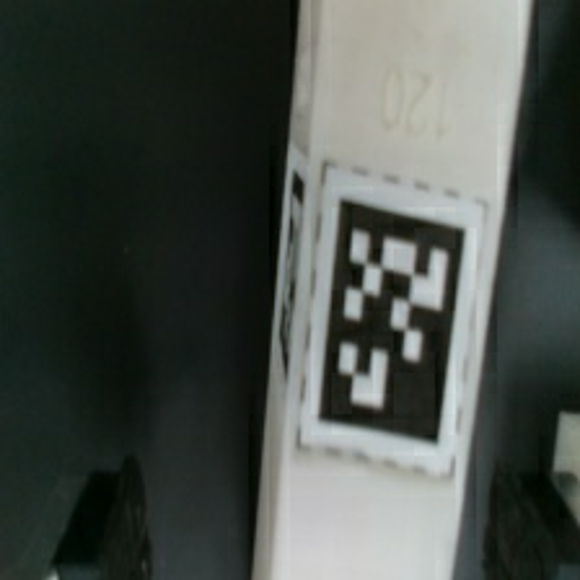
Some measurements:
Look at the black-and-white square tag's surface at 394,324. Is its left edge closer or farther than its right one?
Closer.
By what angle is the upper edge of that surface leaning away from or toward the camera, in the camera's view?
Toward the camera by 17°.
